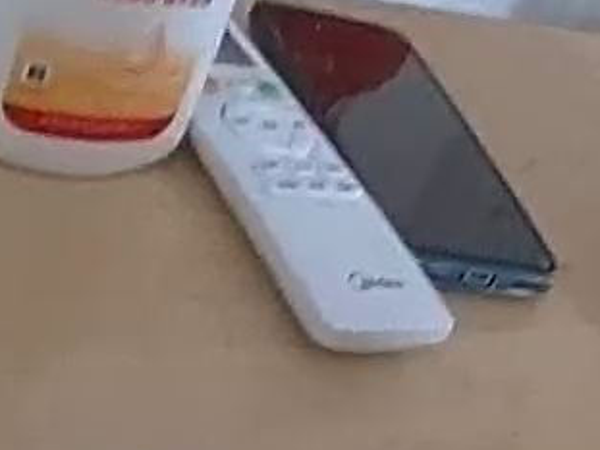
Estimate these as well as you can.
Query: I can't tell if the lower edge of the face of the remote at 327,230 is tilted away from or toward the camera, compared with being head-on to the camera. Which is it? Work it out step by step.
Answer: Normal (right, down, forward): x=0.39, y=-0.75, z=-0.54
Result: toward the camera
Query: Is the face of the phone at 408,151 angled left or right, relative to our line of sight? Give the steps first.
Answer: Normal (right, down, forward): x=0.40, y=-0.76, z=-0.51
Result: right
